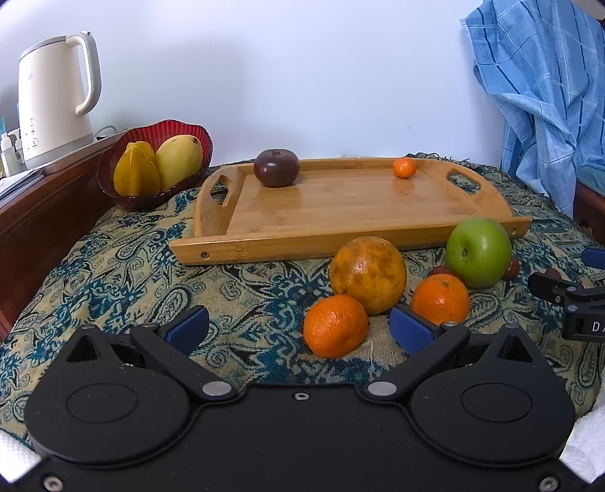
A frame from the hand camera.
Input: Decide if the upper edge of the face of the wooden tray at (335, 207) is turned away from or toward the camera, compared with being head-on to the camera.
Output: away
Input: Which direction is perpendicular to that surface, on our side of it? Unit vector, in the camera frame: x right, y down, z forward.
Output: [-0.03, -0.86, -0.51]
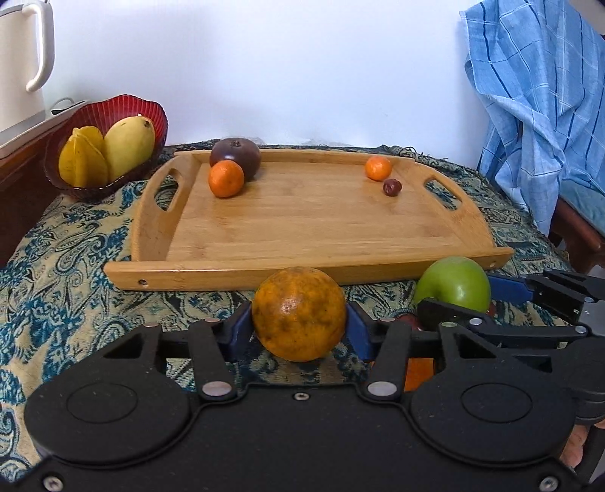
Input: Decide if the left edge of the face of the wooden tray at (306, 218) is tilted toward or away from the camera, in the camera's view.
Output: toward
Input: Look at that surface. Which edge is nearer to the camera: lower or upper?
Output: lower
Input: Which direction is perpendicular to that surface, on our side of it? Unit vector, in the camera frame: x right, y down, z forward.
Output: [0.09, -0.78, -0.62]
